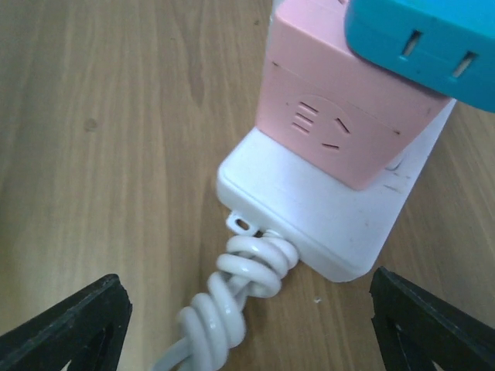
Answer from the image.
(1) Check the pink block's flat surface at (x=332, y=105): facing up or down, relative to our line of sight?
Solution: Down
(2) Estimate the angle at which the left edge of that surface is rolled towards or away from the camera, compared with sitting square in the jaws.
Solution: Away from the camera by 33 degrees
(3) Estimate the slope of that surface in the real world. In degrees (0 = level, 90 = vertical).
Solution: 89 degrees
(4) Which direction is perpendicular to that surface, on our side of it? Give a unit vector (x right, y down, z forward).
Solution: x=-0.54, y=0.73, z=-0.41
